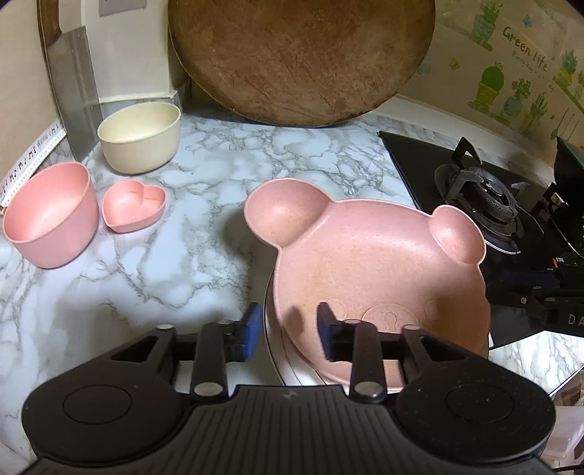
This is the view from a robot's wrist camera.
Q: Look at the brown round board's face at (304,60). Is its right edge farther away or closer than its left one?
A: Farther away
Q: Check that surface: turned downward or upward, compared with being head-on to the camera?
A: Down
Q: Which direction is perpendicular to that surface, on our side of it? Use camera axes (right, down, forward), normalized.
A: (0.16, 0.80, -0.58)
